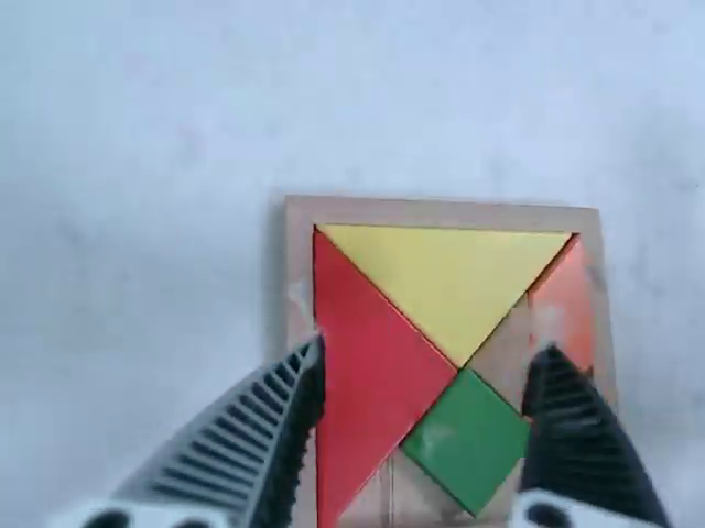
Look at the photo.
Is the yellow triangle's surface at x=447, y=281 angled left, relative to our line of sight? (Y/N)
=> N
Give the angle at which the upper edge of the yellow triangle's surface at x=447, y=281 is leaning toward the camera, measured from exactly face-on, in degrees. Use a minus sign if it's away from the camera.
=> -8
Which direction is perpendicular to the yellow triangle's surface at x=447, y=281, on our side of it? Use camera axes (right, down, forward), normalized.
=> x=0.20, y=-0.16, z=-0.97
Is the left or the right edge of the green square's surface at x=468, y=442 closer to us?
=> the left edge
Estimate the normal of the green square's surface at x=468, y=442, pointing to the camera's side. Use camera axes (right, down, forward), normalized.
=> x=0.20, y=-0.11, z=-0.97
